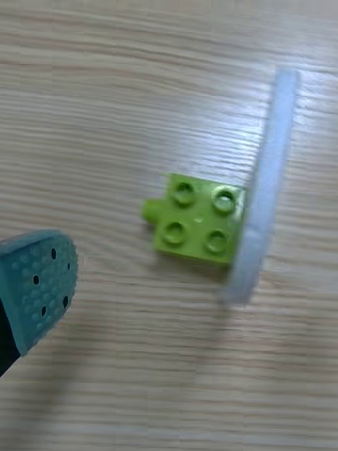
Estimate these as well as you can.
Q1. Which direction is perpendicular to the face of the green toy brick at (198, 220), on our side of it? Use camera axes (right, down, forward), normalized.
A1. x=-0.14, y=-0.20, z=-0.97

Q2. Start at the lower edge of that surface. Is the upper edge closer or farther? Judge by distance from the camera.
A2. Farther

